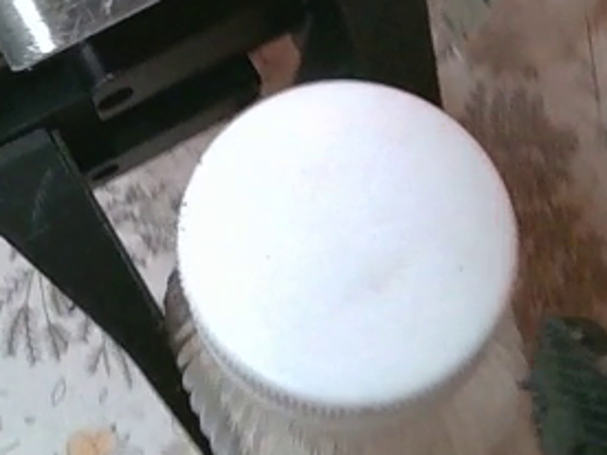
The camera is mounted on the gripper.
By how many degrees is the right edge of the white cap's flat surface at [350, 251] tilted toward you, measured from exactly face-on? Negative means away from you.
-6
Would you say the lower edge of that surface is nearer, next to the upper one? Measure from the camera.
Yes
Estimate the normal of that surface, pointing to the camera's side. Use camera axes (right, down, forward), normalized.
(0.06, -0.23, -0.97)
